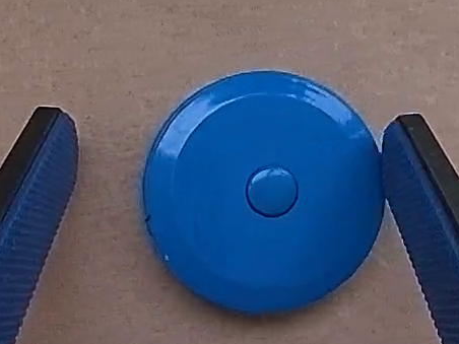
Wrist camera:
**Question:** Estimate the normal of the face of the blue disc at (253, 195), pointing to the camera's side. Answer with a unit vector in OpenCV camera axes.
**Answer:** x=0.12, y=-0.02, z=-0.99

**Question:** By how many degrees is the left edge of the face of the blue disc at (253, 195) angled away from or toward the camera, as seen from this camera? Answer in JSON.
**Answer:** {"direction": "toward", "degrees": 9}

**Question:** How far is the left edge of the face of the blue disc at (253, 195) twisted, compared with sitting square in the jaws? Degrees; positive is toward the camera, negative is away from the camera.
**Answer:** 6

